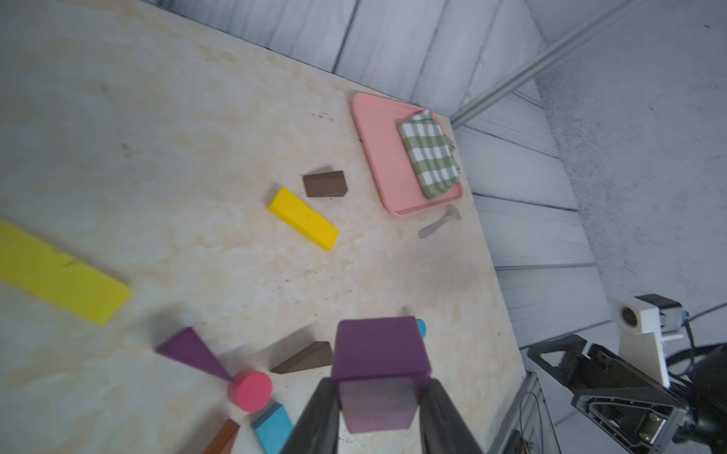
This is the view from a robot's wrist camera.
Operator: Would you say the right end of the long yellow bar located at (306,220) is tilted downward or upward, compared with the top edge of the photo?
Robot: down
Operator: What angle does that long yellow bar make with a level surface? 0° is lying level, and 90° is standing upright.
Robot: 0 degrees
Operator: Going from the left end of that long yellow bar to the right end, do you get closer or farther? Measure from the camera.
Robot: farther
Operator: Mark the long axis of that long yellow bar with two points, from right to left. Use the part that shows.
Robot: (335,243) and (274,196)
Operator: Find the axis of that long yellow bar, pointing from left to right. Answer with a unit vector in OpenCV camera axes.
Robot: [0.71, 0.58, 0.41]
